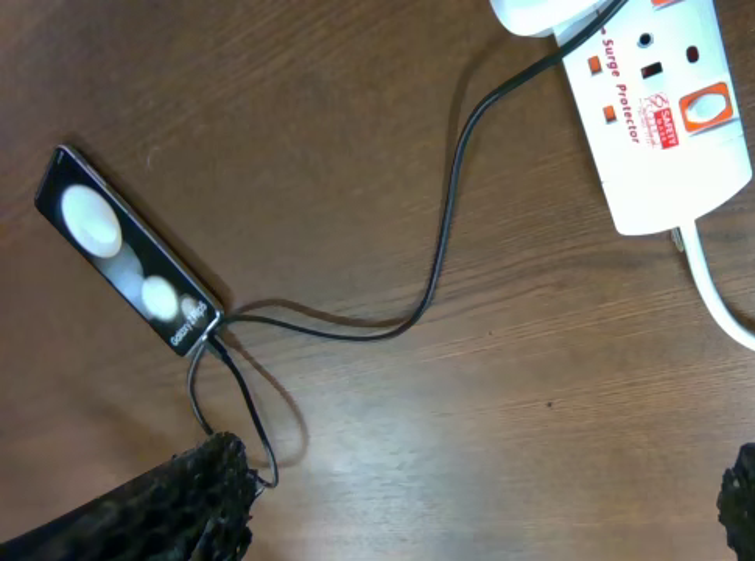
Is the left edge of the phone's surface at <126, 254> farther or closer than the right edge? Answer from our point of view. farther
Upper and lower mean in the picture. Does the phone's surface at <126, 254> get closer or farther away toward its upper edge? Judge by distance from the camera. closer
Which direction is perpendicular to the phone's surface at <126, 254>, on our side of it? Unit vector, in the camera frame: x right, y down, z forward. (-0.48, 0.36, -0.80)
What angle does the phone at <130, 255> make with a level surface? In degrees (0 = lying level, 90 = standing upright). 1°
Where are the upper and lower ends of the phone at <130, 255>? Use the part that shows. <35, 157> and <208, 338>
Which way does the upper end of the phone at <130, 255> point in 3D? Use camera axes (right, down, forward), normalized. (-0.66, -0.74, 0.07)
